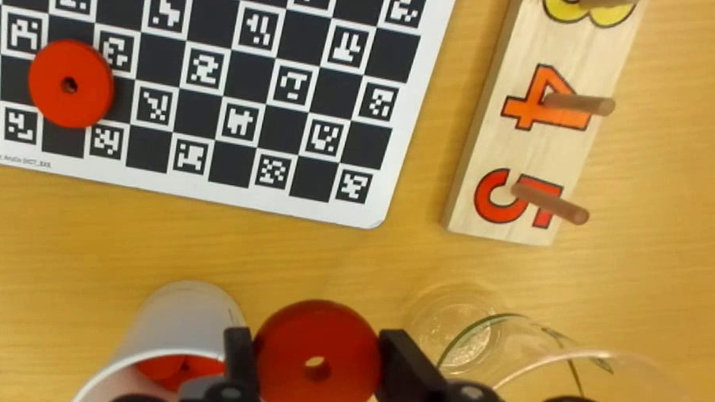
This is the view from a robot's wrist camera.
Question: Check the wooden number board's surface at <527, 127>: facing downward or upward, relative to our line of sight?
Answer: Down

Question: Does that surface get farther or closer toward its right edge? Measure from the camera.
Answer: Farther

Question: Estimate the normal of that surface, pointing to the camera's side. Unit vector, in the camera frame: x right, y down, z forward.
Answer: (0.22, 0.23, -0.95)

